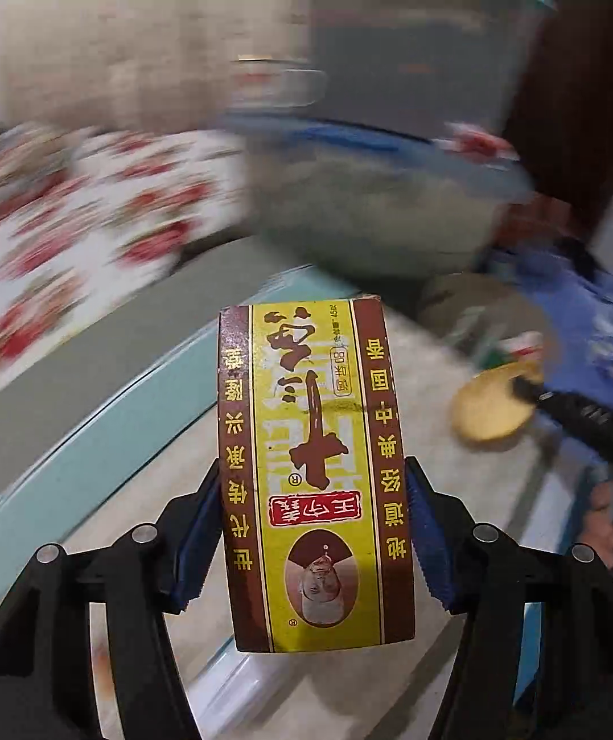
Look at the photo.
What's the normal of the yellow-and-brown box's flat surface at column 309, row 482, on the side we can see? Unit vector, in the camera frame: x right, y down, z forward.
[-0.01, -0.36, -0.93]
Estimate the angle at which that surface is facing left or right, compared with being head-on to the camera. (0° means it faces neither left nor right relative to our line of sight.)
0°.
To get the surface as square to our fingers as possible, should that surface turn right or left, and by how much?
0°.
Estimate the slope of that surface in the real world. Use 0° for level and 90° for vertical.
19°.
